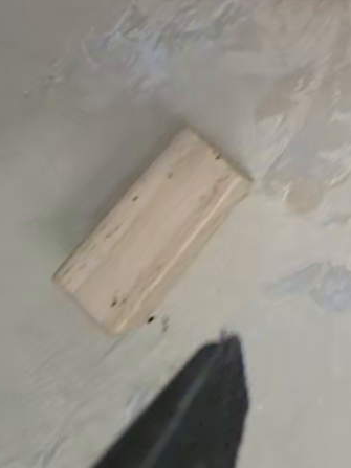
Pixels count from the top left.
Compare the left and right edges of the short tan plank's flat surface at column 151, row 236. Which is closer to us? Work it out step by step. Normal (right, down, forward): (-0.21, -0.02, -0.98)
Result: Right
